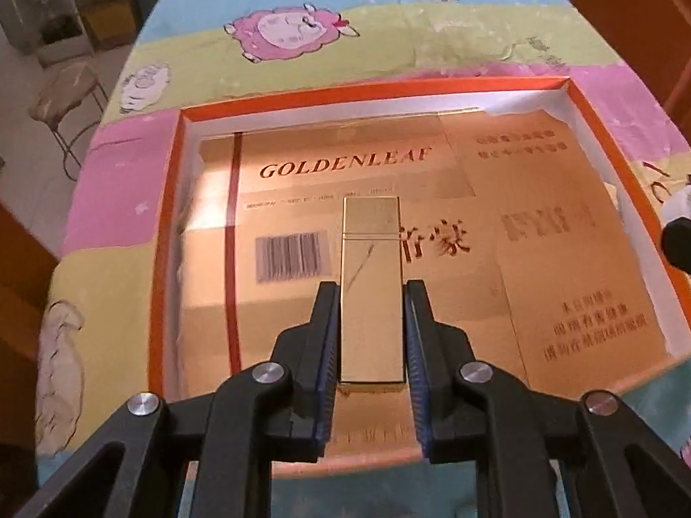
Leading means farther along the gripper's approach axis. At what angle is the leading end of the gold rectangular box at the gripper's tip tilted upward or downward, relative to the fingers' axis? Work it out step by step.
Ends: upper (370, 196); lower (374, 387)
Axis, lower to upper (right, down, forward): x=0.01, y=-0.93, z=0.36
Fingers: x=0.05, y=-0.43, z=0.90
Result: up by 44 degrees
